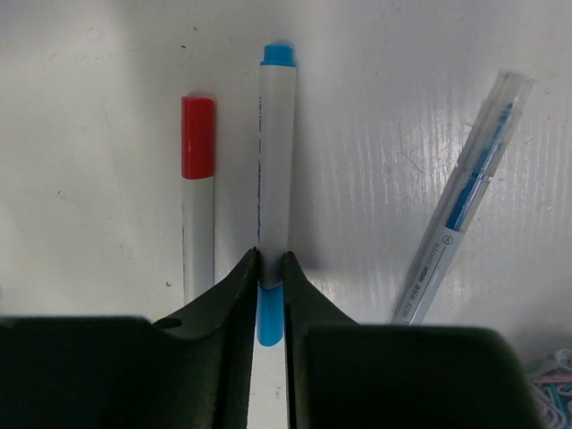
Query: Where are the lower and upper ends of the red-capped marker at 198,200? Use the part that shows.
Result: 199,302 and 198,96
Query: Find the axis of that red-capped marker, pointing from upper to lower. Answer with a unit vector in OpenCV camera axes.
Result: [-0.11, 0.89, 0.44]
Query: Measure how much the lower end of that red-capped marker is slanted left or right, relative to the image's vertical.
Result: 0°
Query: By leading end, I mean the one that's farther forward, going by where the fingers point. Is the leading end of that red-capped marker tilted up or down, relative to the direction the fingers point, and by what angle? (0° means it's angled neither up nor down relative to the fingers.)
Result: up by 66°
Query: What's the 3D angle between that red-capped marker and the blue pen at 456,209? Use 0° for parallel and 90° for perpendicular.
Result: 10°
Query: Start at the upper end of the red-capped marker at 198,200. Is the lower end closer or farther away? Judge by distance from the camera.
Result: farther away
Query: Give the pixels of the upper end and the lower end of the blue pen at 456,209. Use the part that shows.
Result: 518,73 and 402,326
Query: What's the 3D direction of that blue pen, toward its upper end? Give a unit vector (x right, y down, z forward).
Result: [0.25, -0.91, -0.35]
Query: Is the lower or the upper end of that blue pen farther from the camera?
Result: lower
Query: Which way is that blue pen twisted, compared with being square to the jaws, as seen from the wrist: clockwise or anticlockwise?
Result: clockwise
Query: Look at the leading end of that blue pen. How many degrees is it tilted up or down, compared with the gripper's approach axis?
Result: up by 61°
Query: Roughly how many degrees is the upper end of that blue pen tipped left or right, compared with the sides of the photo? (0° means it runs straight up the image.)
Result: right by 24°
